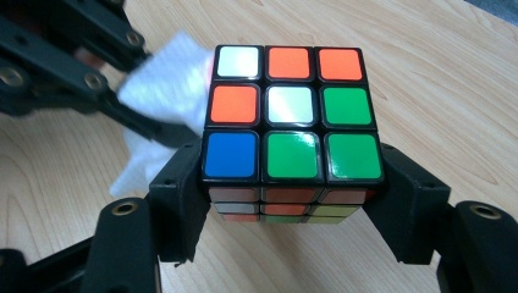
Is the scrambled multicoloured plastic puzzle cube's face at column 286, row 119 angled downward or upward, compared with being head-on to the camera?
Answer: Up.
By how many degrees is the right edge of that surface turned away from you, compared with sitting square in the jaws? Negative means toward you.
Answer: -1
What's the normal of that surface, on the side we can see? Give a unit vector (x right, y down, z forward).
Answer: [-0.01, -0.44, -0.90]
